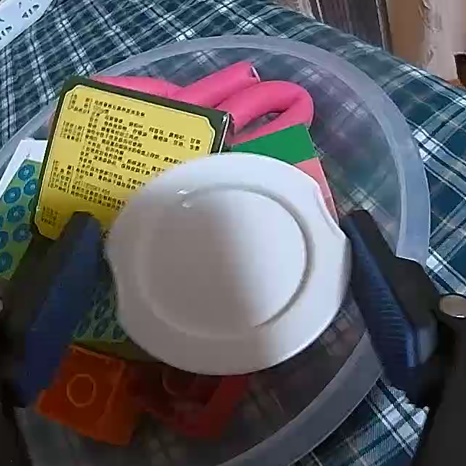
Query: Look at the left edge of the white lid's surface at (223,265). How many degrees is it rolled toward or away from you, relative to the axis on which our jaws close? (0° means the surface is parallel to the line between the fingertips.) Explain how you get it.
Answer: Normal (right, down, forward): x=-0.05, y=-0.30, z=-0.95
Line between the fingertips: x=1.00, y=0.00, z=0.02
Result: Away by 4 degrees.
